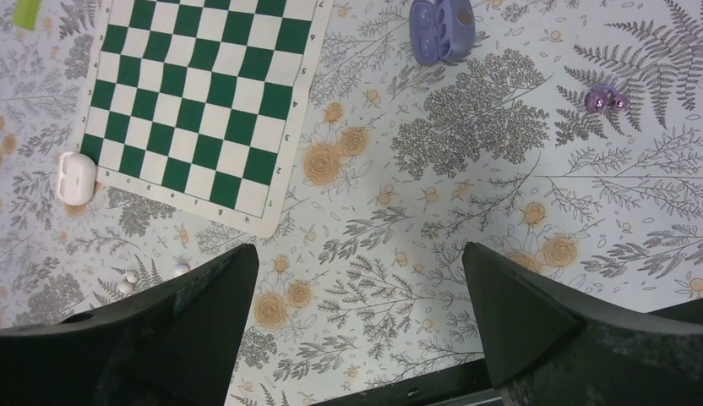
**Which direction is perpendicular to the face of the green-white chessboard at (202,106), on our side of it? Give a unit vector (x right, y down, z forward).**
[-0.32, -0.02, -0.95]

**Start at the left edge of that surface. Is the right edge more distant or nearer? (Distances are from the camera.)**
Nearer.

